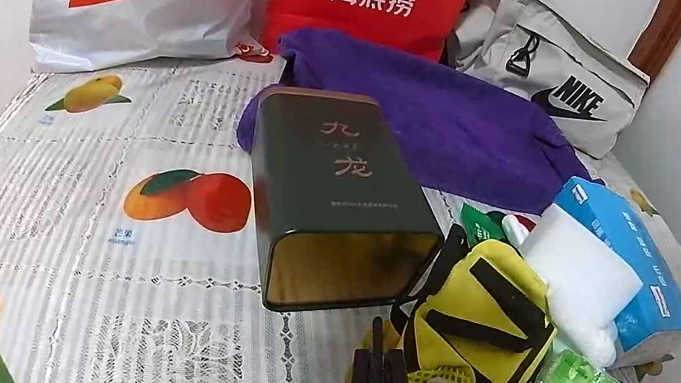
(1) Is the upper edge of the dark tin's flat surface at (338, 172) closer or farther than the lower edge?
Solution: farther
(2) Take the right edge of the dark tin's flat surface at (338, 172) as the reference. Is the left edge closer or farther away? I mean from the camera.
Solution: closer
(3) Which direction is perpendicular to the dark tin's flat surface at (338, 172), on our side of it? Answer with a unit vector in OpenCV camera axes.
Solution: [0.23, -0.72, -0.66]
